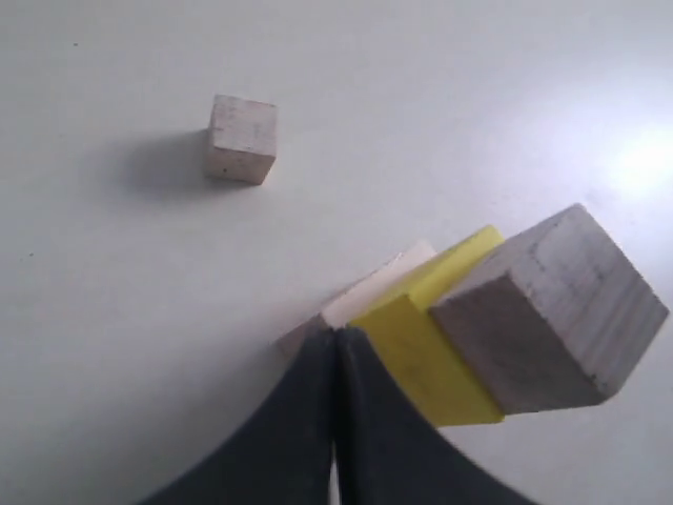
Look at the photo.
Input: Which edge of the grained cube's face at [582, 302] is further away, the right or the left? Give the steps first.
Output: Normal (right, down, forward): x=0.36, y=-0.31, z=-0.88
Result: Right.
